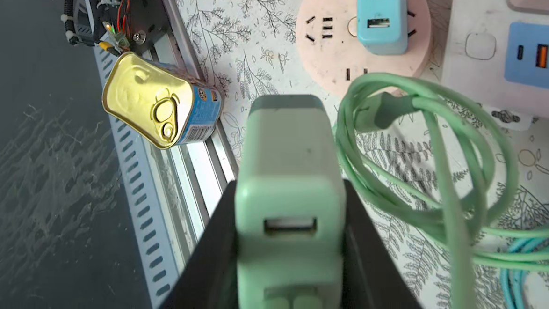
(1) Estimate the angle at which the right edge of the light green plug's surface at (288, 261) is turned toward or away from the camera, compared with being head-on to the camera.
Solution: 0°
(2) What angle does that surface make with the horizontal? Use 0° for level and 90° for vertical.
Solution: 34°
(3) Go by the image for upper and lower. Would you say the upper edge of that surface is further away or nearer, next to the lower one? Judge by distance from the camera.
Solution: Nearer
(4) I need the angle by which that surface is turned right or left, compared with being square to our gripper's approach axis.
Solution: 0°
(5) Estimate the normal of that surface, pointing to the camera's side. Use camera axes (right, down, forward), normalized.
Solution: [-0.04, 0.52, -0.86]
